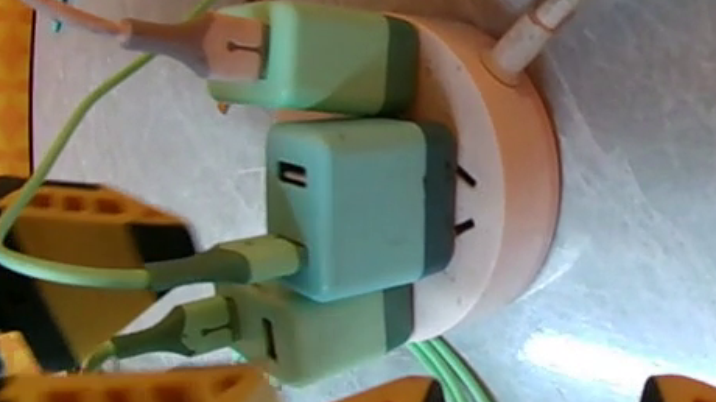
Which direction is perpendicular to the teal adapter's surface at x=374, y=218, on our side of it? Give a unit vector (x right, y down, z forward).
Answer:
[0.51, 0.24, -0.82]
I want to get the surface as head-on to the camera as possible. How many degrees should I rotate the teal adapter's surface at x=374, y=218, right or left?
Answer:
turn it left by 34 deg
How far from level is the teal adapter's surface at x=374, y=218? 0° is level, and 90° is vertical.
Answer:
78 deg
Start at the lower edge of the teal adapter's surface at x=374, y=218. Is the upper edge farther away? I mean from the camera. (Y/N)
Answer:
N
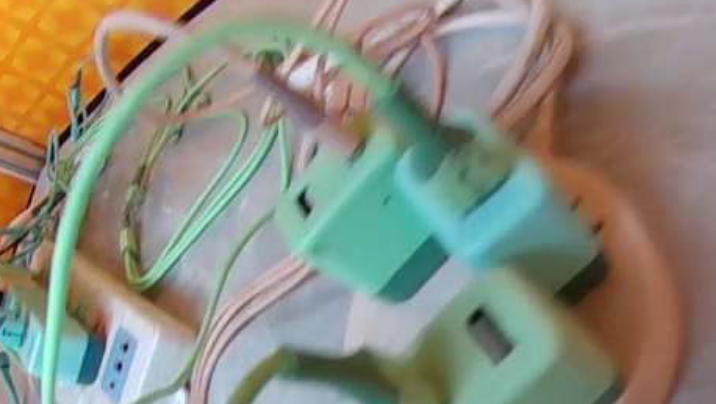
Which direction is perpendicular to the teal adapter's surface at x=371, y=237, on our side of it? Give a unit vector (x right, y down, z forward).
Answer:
[0.10, 0.56, -0.82]
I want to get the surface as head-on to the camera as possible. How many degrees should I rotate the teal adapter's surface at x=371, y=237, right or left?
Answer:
turn it left by 9 deg
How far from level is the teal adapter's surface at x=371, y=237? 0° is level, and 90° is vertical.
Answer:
77 deg
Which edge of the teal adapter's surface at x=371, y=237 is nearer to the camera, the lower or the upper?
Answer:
upper
